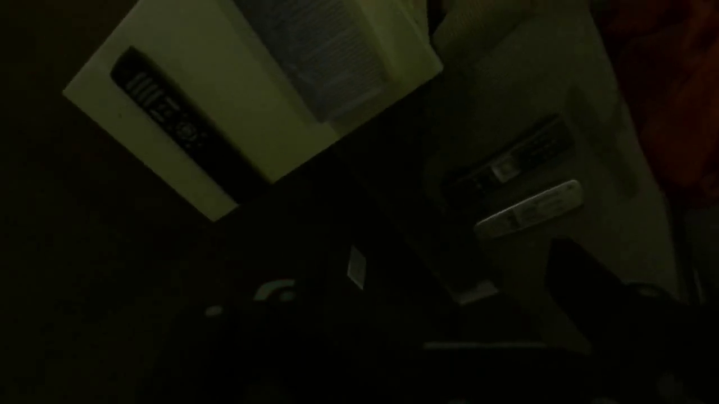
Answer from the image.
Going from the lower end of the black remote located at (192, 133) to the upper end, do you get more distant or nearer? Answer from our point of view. Nearer
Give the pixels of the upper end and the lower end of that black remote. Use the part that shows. (118, 57) and (255, 198)
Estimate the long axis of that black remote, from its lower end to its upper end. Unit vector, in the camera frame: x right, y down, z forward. (-0.54, -0.68, -0.49)
